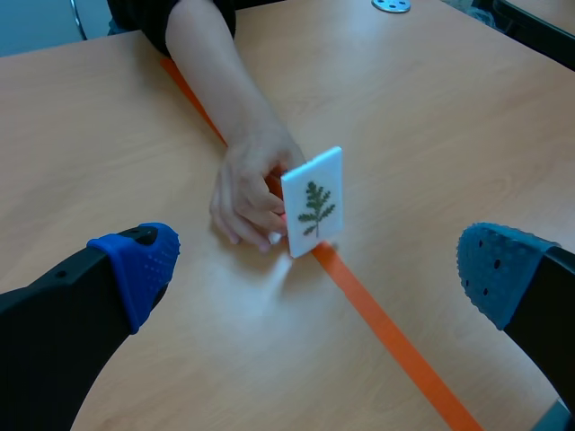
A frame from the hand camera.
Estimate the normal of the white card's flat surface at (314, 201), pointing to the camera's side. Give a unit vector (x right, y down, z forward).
x=0.57, y=0.51, z=-0.65
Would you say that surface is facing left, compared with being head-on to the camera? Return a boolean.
false
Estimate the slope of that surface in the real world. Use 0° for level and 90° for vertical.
74 deg
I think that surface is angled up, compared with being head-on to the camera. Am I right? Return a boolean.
false
